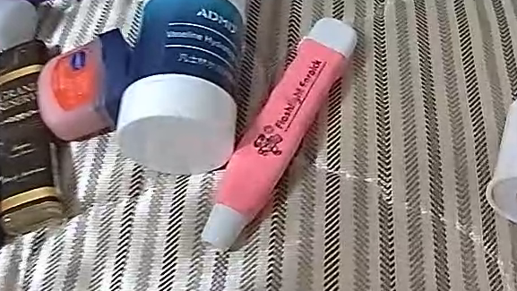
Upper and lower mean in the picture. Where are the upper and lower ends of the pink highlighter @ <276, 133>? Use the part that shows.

<342, 21> and <213, 247>

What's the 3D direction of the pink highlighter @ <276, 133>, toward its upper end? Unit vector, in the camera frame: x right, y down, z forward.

[0.47, -0.81, 0.36]

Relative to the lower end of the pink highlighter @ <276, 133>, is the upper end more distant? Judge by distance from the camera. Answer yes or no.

Yes.

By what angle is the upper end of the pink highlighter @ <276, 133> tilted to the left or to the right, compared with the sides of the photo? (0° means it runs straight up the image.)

30 deg right.

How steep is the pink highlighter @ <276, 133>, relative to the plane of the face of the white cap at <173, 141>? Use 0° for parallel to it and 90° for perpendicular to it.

63 deg.

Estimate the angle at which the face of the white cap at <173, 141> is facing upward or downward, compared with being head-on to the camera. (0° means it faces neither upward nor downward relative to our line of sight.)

58 deg down.

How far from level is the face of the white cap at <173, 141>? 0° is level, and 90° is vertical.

88 deg.

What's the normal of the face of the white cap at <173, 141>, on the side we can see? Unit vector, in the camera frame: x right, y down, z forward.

[-0.04, 0.84, -0.54]

